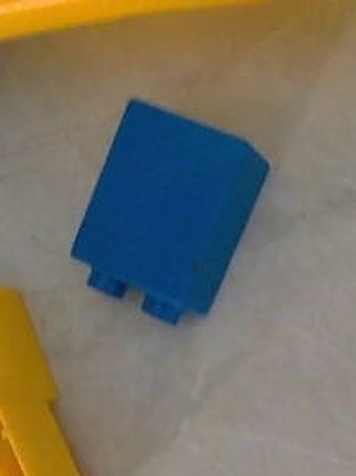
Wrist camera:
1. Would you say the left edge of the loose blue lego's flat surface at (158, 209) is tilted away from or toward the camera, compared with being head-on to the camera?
Away
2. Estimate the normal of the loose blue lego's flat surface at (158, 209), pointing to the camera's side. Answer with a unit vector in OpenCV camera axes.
(-0.43, -0.23, -0.87)
